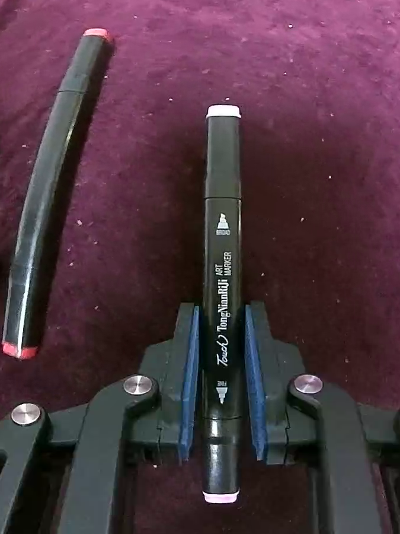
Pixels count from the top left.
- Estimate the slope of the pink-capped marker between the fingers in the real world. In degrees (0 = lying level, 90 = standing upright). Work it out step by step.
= Ends: lower (218, 504); upper (223, 105)
Axis, upper to lower (right, down, forward): x=-0.02, y=1.00, z=-0.08
Up: x=-0.14, y=-0.07, z=-0.99
Result: 1 deg
